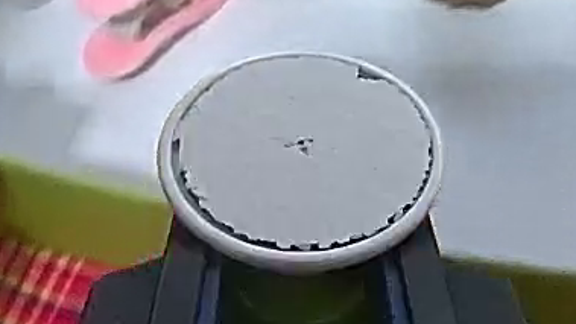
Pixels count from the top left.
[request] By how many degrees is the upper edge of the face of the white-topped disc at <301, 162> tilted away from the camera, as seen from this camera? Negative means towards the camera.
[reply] 40
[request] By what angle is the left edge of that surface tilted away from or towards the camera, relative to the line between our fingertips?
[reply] away by 2 deg
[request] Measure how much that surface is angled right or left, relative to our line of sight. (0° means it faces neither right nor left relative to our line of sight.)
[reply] left by 1 deg
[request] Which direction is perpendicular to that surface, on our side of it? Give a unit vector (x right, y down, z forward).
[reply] [-0.03, -0.64, -0.77]
